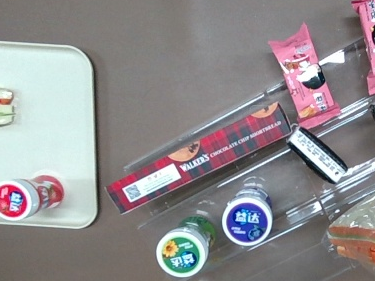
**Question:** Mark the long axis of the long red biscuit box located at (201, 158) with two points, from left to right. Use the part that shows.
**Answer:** (114, 203) and (285, 115)

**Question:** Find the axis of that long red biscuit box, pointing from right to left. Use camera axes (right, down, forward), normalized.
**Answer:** (-0.86, 0.46, 0.23)

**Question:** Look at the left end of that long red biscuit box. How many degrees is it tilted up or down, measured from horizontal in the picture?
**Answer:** 27° down.

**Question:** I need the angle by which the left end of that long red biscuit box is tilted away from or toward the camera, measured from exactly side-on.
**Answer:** 13° away from the camera.

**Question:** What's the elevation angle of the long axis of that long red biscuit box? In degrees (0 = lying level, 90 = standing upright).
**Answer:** 0°.

